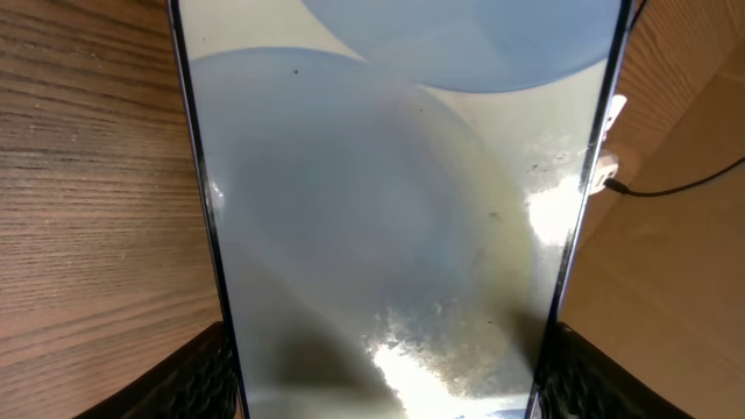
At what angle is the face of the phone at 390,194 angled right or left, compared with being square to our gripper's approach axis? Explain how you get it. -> Normal (right, down, forward): x=-0.01, y=0.37, z=-0.93
Fingers: x=0.01, y=-0.44, z=0.90
Result: 1° left
